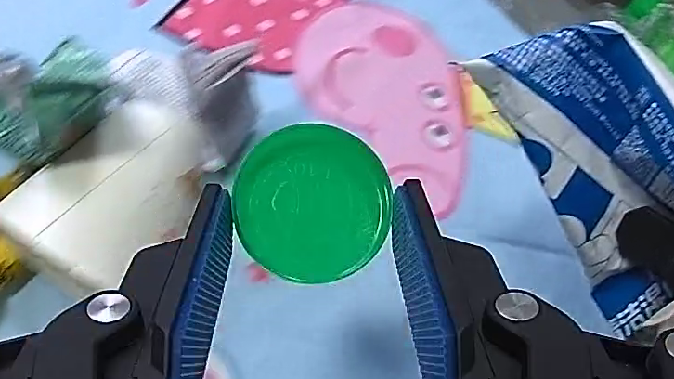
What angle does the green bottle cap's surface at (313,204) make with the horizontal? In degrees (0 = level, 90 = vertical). 23 degrees
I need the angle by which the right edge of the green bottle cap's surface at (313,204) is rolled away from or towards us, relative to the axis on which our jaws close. 0 degrees
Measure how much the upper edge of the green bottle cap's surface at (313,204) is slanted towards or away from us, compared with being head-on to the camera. away from us by 6 degrees
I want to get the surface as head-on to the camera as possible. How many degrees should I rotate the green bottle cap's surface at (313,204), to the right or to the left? 0 degrees
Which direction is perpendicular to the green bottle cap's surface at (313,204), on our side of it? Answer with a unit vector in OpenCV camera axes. x=0.05, y=-0.14, z=-0.99
